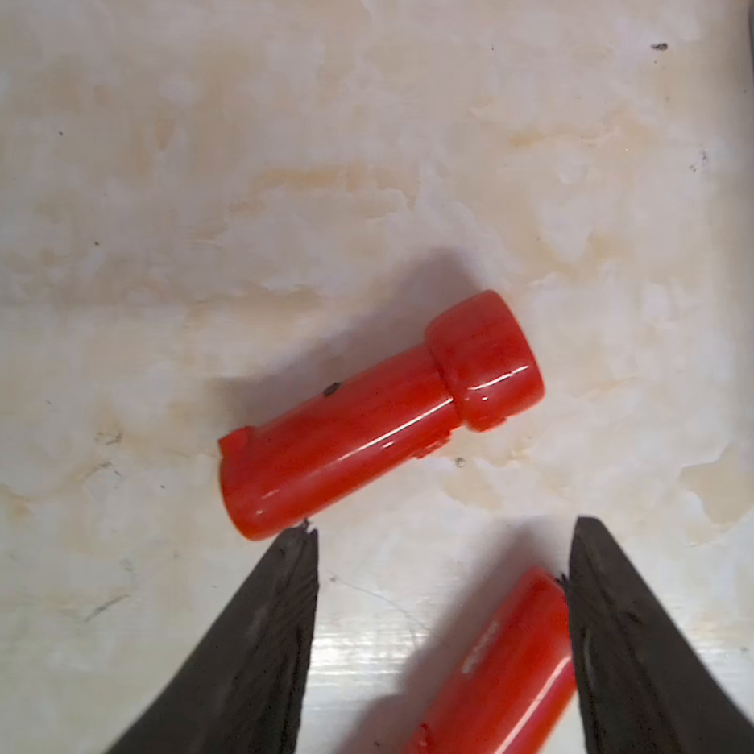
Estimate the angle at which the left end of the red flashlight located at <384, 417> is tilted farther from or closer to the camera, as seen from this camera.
9° farther from the camera
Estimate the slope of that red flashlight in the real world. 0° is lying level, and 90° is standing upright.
5°
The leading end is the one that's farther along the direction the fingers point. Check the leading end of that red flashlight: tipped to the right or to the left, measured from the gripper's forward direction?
to the right
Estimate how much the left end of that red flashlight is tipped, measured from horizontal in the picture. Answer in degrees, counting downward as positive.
29
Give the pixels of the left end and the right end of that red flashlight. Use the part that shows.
<225, 505> and <526, 339>
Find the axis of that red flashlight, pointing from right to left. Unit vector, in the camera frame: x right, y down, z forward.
x=-0.89, y=0.44, z=0.13
